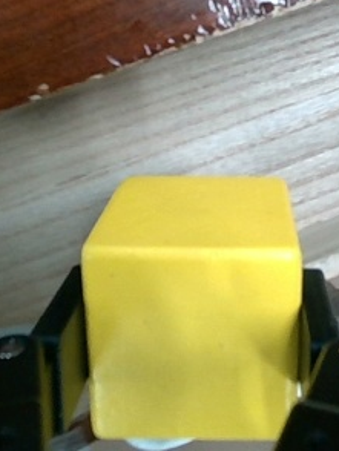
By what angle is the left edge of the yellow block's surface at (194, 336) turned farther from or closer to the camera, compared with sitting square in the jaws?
0°.

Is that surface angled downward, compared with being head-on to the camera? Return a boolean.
True

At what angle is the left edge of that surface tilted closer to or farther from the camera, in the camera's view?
4° farther.

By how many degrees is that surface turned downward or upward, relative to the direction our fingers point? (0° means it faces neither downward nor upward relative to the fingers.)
1° down.

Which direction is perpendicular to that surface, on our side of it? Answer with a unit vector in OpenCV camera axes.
x=-0.10, y=0.36, z=-0.93

